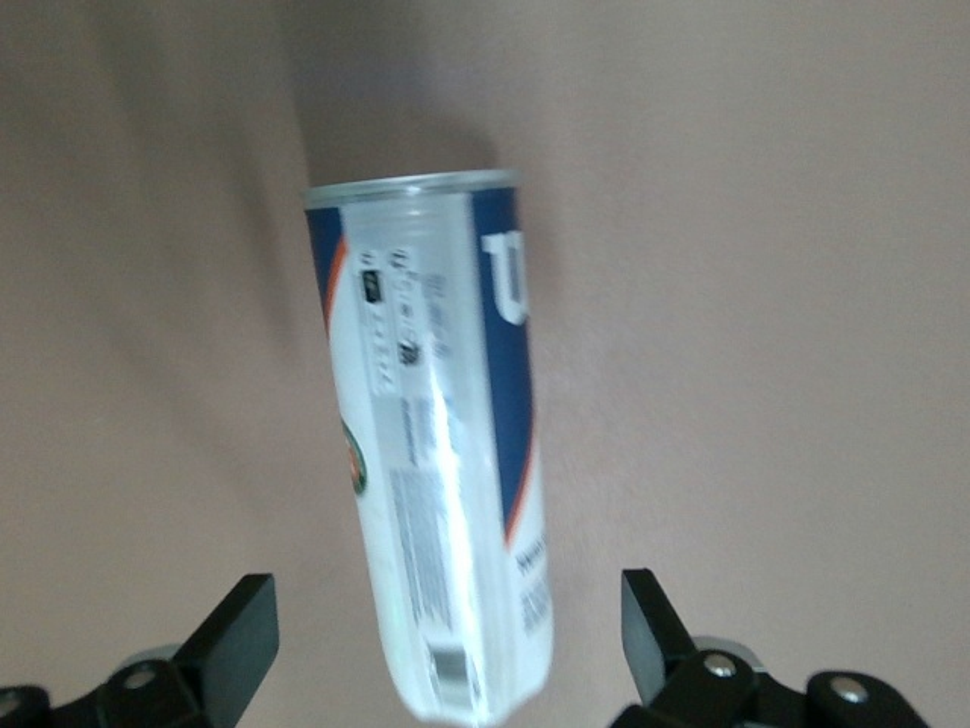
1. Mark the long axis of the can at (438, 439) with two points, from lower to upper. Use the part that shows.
(478, 727) and (403, 176)
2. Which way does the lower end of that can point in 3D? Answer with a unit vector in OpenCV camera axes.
x=0.11, y=0.97, z=0.21
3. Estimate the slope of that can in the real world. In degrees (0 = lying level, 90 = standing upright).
4 degrees.
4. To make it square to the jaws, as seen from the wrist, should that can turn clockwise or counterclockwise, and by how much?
Turn it 6 degrees CW.
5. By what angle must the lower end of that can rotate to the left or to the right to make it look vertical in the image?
Turn it 8 degrees left.
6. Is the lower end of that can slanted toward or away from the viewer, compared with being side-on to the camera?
Away.
